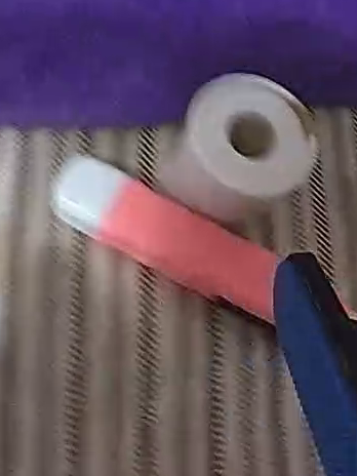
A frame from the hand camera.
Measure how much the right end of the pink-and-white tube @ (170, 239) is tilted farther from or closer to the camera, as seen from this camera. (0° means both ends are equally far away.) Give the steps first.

Ends: right (285, 297); left (55, 178)
Axis, left to right (right, down, forward): [0.89, 0.46, 0.04]
Result: farther from the camera by 2°

